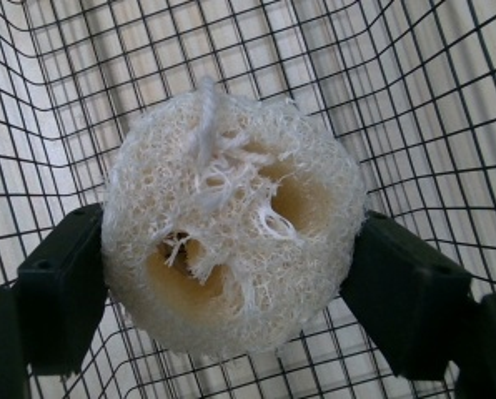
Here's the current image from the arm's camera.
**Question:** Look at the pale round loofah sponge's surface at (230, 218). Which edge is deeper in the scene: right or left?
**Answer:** the right edge

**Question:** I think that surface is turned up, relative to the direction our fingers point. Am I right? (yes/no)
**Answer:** yes

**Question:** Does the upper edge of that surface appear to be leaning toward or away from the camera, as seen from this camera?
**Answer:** toward the camera

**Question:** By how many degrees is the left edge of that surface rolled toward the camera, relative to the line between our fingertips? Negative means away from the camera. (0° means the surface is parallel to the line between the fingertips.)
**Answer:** 4

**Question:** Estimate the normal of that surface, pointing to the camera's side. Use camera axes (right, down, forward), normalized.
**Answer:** (0.24, 0.16, -0.96)

